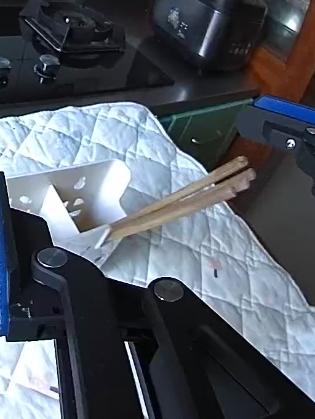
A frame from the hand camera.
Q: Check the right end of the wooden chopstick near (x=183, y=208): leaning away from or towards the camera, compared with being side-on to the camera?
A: towards
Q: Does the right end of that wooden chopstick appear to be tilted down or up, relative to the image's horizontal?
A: up
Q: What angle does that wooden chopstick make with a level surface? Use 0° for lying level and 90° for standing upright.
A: 62 degrees
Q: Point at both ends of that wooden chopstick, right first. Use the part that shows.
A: (x=256, y=175) and (x=108, y=235)
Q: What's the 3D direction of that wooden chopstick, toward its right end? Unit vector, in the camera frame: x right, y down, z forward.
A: (0.75, -0.27, -0.61)
